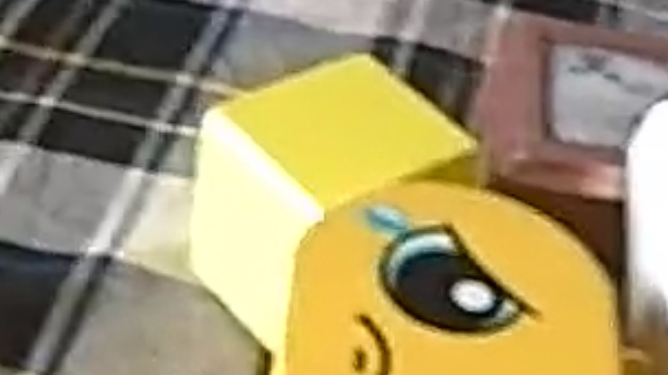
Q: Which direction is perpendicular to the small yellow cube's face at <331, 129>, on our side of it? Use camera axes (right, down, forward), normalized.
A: (0.11, -0.75, -0.65)
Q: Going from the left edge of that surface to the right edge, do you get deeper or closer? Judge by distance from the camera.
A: deeper
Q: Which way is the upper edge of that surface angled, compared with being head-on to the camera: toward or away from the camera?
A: away from the camera
